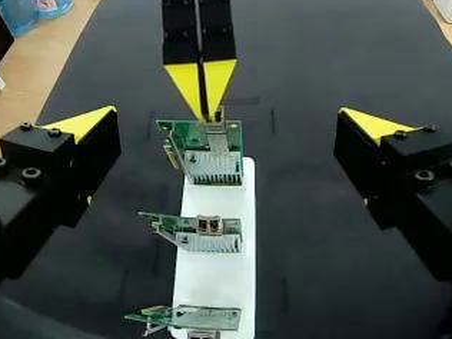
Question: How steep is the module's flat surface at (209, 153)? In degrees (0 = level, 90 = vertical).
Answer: 89 degrees

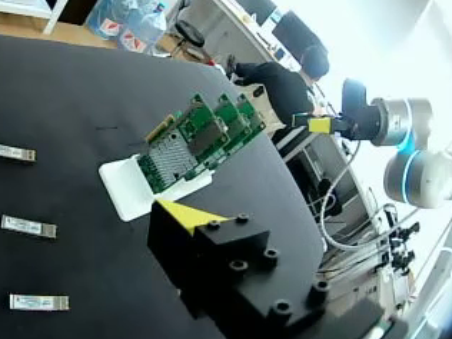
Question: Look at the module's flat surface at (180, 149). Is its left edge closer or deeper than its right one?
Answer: Deeper

